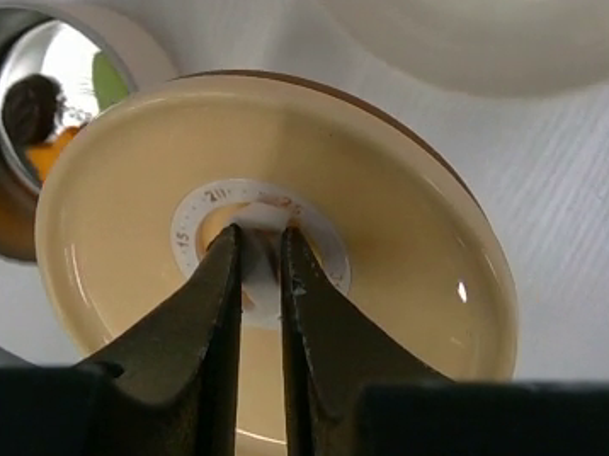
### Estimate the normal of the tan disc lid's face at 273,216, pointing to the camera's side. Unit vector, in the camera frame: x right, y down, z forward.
(-0.15, 0.53, -0.83)

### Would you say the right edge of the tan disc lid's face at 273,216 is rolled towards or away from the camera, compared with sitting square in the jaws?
Towards the camera.

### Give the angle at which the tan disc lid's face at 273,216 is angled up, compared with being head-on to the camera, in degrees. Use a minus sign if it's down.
-32

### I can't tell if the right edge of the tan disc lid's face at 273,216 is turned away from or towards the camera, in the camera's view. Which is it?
Towards the camera.

